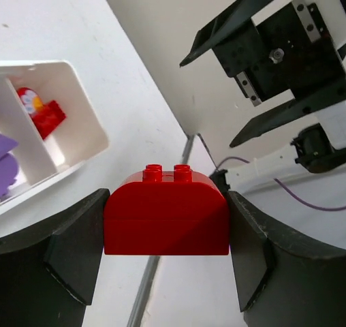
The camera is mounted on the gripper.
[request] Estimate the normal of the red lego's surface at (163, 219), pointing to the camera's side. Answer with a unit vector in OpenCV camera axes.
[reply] [-0.01, 0.14, -0.99]
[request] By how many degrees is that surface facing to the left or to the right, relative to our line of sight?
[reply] left by 3 deg
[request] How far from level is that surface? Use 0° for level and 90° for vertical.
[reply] 67 deg
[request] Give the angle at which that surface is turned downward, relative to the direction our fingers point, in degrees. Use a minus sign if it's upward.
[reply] -42
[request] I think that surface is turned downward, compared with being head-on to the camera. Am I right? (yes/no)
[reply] yes
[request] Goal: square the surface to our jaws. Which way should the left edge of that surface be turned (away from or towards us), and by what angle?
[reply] turn it away from us by 1 deg
